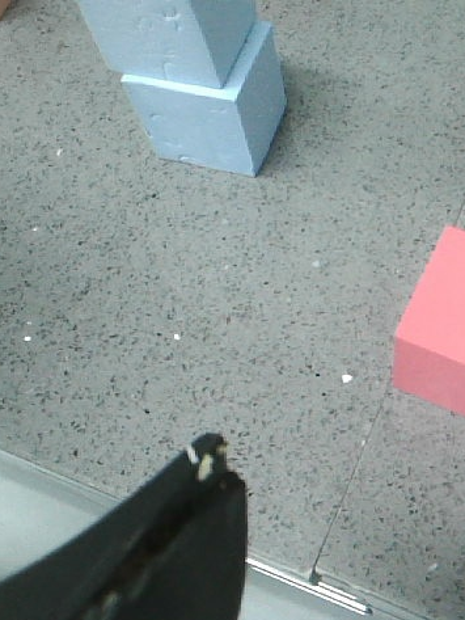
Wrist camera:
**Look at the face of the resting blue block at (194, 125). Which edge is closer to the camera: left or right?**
Right.

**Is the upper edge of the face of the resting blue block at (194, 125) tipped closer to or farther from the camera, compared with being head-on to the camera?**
Closer.

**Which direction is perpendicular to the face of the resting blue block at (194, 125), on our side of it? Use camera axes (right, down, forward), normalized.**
[-0.34, 0.85, -0.40]

